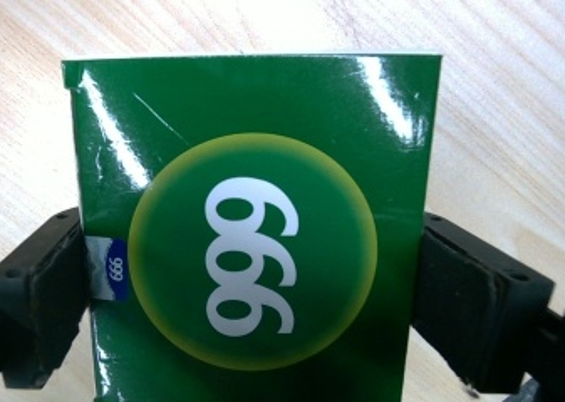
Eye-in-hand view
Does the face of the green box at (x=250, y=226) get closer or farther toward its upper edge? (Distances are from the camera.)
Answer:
closer
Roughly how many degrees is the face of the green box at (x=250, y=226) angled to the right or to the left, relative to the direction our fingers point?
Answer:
to the left by 4 degrees
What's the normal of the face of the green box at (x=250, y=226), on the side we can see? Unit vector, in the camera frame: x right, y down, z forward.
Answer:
(0.14, 0.20, -0.97)
